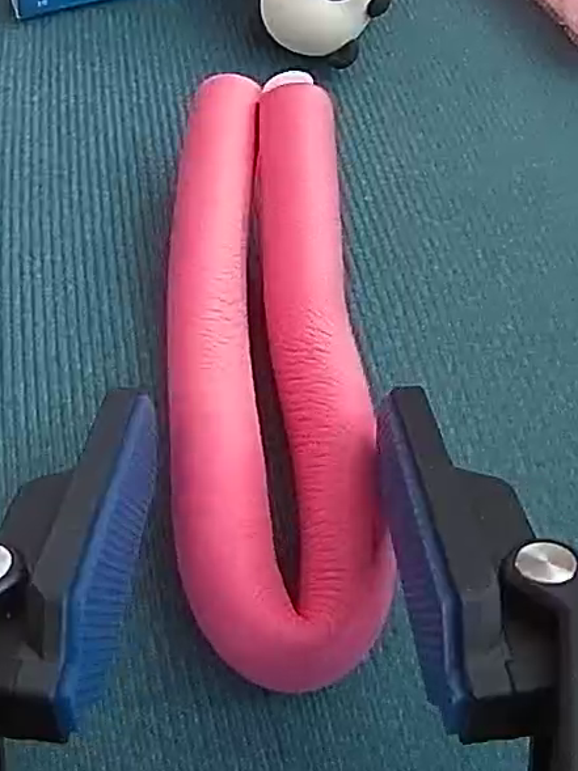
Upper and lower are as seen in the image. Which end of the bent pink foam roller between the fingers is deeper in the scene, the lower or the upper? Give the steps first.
Ends: lower <296, 692>; upper <242, 73>
Axis, upper to lower (right, down, forward): [0.09, 0.90, -0.42]
Result: upper
